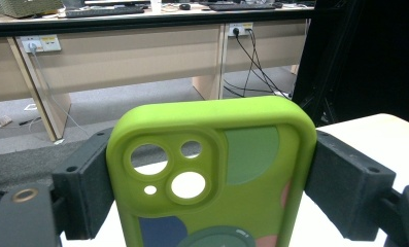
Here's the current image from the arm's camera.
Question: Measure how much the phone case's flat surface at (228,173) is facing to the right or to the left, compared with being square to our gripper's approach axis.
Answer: 5° right

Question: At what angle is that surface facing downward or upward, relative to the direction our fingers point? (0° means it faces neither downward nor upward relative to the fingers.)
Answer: 4° down

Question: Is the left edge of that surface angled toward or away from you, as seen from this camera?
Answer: toward

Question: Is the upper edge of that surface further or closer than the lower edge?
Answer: closer

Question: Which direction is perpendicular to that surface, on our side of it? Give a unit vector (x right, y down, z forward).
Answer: (0.14, 0.36, -0.92)

